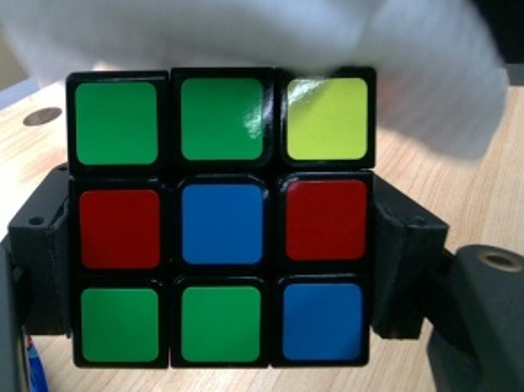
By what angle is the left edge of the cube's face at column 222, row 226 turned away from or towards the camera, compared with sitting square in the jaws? away by 5 degrees
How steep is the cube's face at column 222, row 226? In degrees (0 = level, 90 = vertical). 64 degrees
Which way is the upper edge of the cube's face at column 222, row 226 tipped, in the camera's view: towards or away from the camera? towards
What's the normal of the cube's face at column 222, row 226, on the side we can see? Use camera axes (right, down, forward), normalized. x=0.15, y=0.20, z=-0.97
